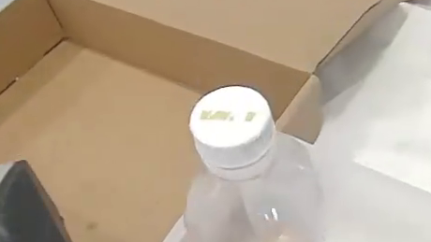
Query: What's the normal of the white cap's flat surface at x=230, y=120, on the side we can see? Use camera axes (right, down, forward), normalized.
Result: (-0.25, -0.59, -0.77)
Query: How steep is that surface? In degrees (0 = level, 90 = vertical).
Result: 5°.
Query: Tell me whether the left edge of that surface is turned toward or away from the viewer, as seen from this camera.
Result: Away from the viewer.
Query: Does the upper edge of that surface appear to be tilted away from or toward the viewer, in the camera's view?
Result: Away from the viewer.
